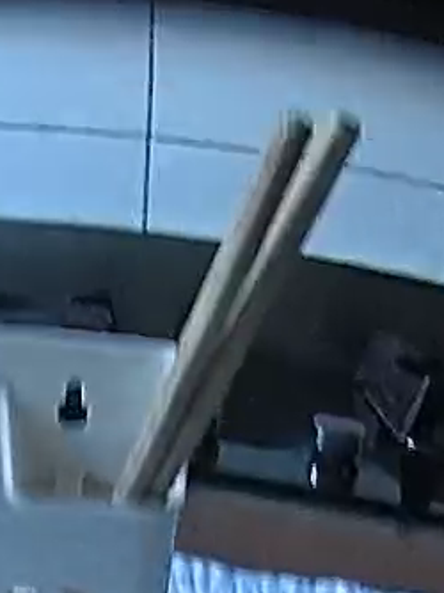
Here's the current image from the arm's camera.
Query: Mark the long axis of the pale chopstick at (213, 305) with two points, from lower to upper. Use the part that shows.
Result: (125, 500) and (298, 113)
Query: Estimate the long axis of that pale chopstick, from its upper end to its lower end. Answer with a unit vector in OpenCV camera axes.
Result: [-0.35, 0.77, 0.54]
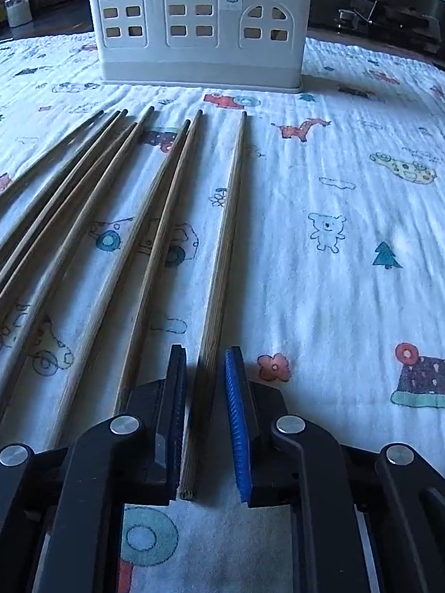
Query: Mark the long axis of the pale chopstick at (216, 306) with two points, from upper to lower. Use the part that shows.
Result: (243, 112) and (184, 499)
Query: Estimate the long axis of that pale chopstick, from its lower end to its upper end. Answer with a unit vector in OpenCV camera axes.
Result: [0.12, -0.82, 0.56]
